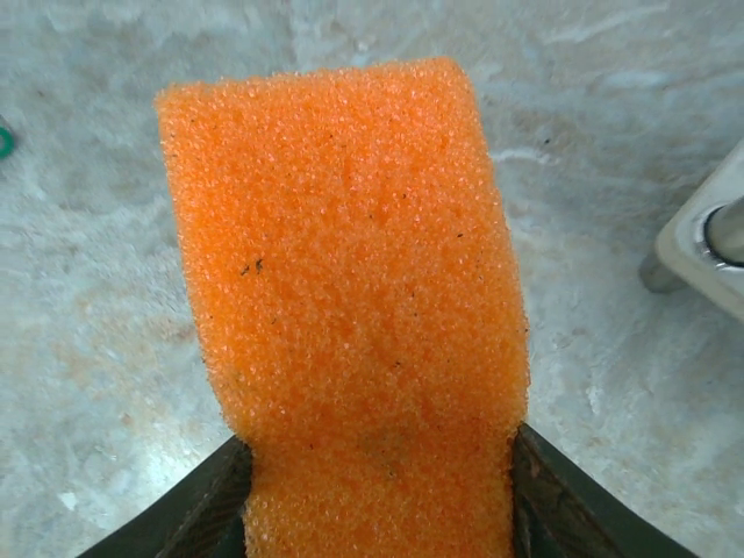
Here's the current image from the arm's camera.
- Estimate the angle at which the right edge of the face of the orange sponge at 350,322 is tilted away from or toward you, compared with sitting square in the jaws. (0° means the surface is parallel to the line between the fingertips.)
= 0 degrees
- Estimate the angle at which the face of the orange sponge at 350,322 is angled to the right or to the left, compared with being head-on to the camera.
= To the left by 4 degrees
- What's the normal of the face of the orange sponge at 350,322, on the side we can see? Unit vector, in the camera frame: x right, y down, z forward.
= (-0.03, -0.17, -0.98)
